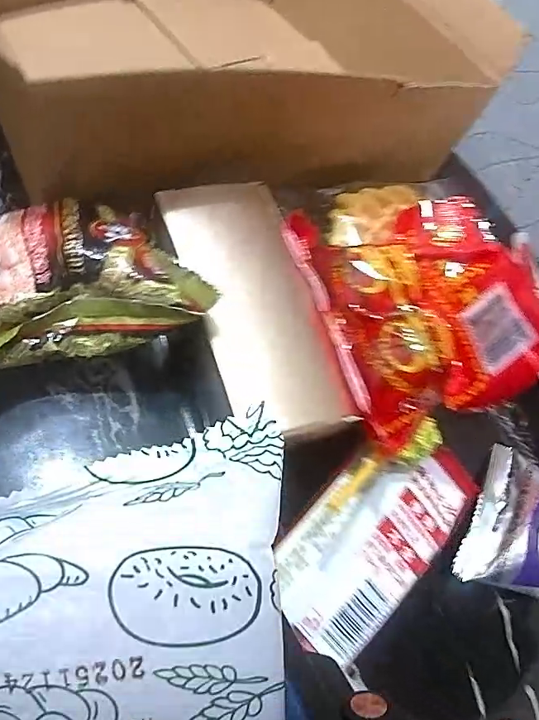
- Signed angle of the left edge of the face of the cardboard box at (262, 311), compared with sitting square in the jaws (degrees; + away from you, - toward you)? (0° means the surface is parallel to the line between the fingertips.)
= -1
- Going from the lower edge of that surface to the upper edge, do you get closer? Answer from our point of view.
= Nope
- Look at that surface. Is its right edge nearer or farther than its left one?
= Farther
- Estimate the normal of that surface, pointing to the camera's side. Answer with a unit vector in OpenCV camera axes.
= x=0.30, y=-0.39, z=-0.87
